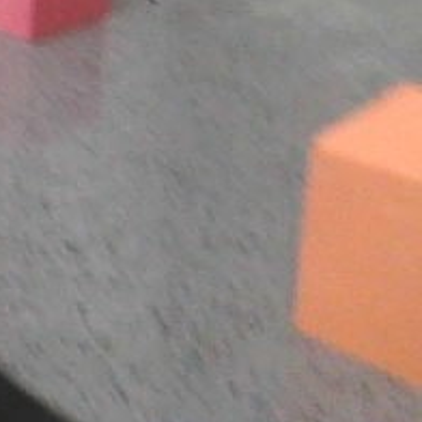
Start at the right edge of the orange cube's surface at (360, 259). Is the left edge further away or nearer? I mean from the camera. Further away.
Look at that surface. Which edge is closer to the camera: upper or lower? The upper edge.
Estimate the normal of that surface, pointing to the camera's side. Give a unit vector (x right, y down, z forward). (-0.55, 0.38, -0.75)
